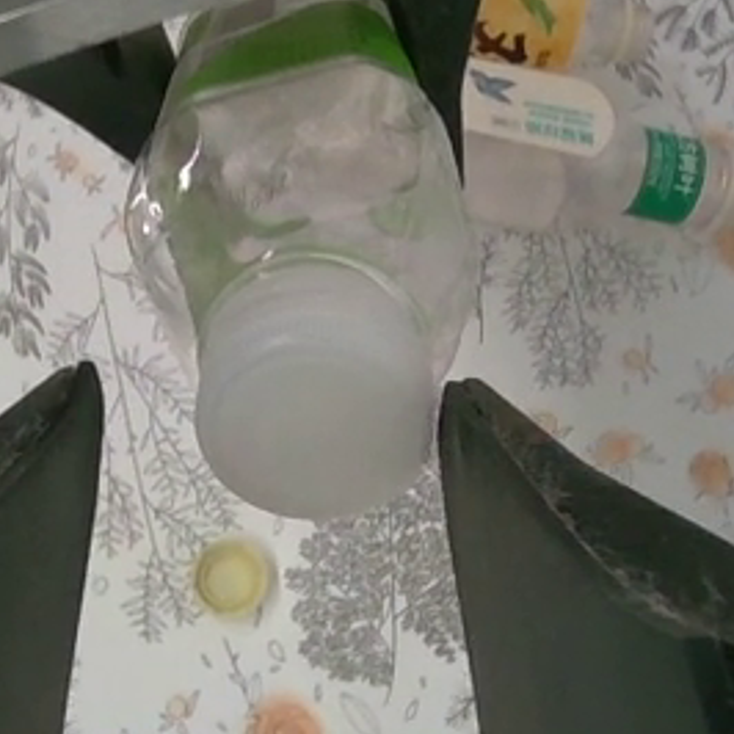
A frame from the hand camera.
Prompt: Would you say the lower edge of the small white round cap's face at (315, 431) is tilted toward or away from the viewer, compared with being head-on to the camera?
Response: away from the viewer

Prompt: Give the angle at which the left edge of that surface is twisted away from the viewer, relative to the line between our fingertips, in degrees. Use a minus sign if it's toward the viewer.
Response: 0

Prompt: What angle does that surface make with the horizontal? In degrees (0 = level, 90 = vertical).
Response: 47°

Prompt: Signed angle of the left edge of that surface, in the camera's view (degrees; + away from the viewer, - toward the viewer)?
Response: -1

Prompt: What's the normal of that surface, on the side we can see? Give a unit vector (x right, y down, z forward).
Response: [0.06, 0.52, -0.85]

